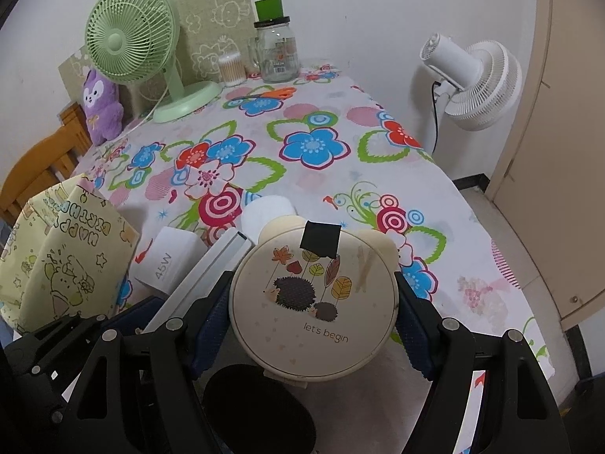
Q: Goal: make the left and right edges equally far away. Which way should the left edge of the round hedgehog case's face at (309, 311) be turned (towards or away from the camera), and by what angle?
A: turn it towards the camera by 5 degrees
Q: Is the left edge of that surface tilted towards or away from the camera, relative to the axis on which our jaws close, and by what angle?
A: away from the camera by 5 degrees
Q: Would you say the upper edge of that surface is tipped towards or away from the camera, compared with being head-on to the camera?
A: away from the camera
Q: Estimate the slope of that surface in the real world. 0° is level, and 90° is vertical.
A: 1 degree
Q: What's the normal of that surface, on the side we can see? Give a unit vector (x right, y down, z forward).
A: (-0.11, -0.59, -0.80)
